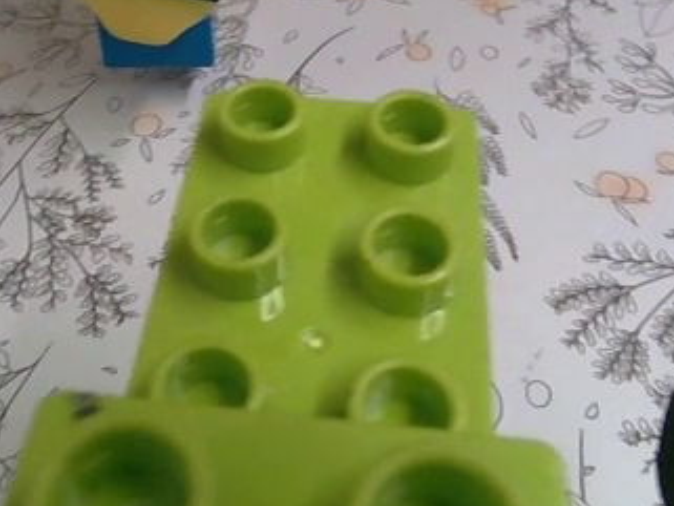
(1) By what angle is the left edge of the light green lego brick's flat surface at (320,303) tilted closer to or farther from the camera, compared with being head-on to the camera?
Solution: closer to the camera by 3°
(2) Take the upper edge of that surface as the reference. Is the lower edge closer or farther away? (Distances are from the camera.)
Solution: closer
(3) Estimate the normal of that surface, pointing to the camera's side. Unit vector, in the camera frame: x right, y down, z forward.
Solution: [0.06, -0.53, -0.84]
